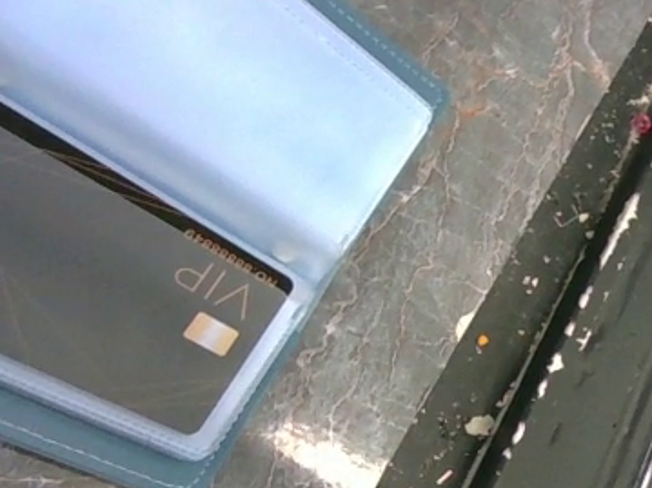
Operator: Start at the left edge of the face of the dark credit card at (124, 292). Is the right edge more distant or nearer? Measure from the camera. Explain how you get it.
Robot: Normal (right, down, forward): [0.35, -0.24, -0.91]
Result: More distant
